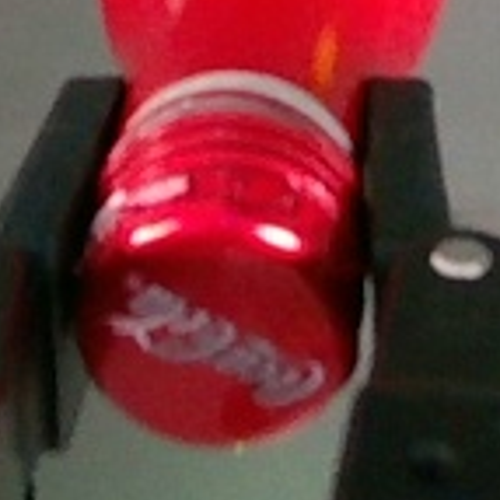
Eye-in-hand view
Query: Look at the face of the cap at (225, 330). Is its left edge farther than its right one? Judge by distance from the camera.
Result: yep
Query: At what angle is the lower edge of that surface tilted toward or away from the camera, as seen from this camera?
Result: 49 degrees away
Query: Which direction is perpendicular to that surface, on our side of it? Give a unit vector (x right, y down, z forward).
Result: [-0.11, 0.72, -0.69]
